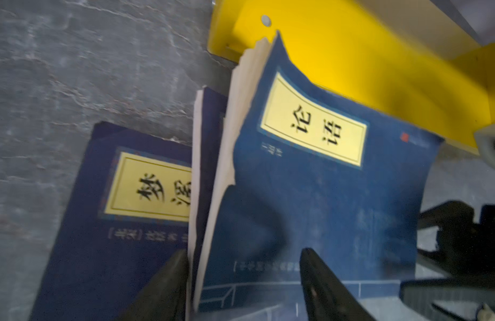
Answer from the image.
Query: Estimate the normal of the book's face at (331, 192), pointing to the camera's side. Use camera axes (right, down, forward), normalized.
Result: [0.38, -0.04, -0.92]
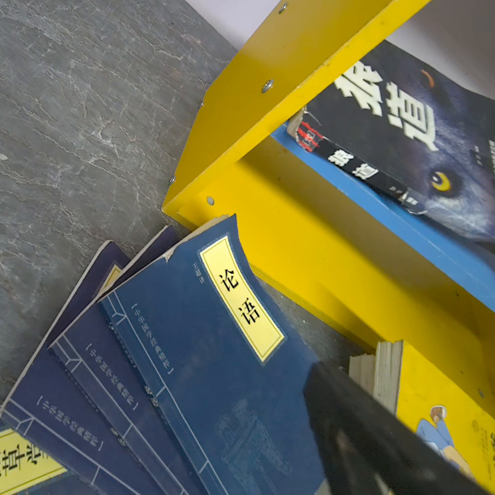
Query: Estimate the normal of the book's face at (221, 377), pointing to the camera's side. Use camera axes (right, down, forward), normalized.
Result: [0.65, -0.31, -0.69]
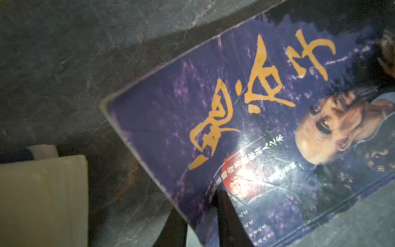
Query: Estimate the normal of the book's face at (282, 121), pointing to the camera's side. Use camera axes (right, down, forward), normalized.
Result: [0.07, 0.06, -1.00]
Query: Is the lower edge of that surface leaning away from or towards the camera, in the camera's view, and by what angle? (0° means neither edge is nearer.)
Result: Away by 4 degrees
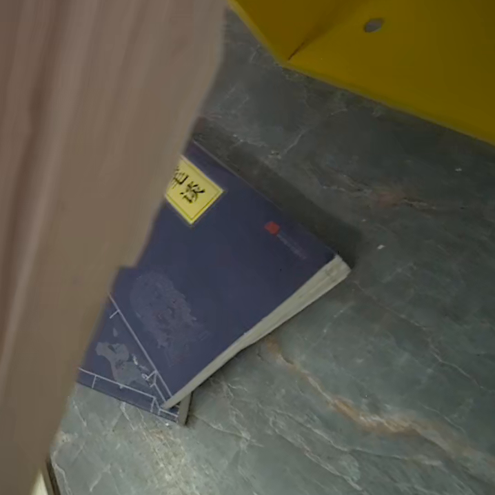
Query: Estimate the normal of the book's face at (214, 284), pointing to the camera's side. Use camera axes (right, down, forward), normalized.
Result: [-0.45, -0.34, -0.82]
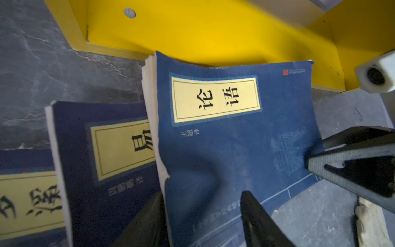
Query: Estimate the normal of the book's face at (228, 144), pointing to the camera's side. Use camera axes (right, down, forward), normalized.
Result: [0.40, -0.13, -0.91]
